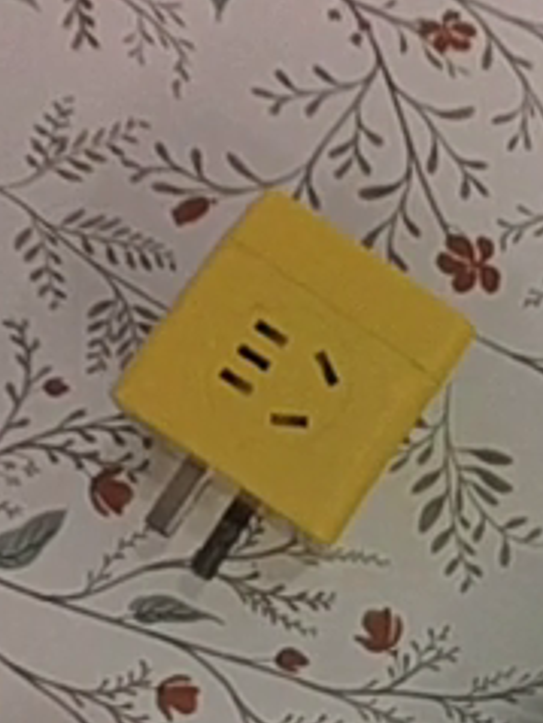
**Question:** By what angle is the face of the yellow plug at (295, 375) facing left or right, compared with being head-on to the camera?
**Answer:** 0 degrees

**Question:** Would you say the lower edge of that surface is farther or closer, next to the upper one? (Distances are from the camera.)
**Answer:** closer

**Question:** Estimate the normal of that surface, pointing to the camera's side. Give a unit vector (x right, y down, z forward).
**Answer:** [-0.02, -0.24, -0.97]

